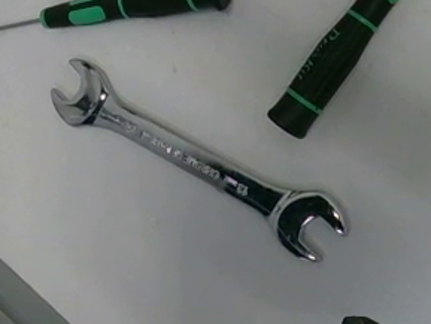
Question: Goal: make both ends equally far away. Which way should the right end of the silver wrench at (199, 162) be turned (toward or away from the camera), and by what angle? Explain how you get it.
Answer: Ends: right (340, 241); left (56, 82)
Axis, left to right (right, down, forward): [0.81, 0.45, -0.36]
Result: Turn it away from the camera by 24 deg.

